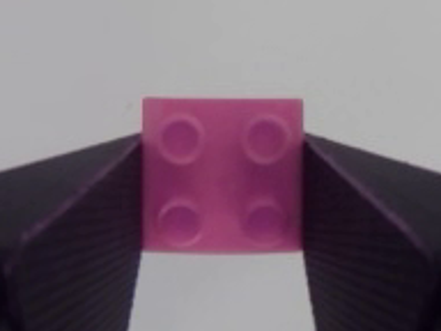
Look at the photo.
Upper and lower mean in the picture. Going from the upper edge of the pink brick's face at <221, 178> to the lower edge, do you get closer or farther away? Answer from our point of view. farther away
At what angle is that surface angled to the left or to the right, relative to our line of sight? 0 deg
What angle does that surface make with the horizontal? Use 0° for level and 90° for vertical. 14 deg
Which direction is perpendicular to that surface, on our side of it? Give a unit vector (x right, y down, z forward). (-0.01, 0.15, -0.99)
